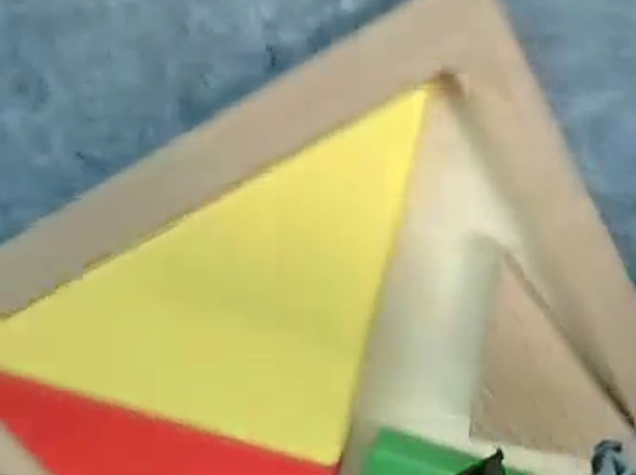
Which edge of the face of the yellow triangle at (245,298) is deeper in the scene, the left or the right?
Left
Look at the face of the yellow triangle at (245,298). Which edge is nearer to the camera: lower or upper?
Upper
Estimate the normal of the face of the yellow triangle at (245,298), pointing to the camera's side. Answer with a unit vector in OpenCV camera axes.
x=-0.31, y=0.28, z=-0.91
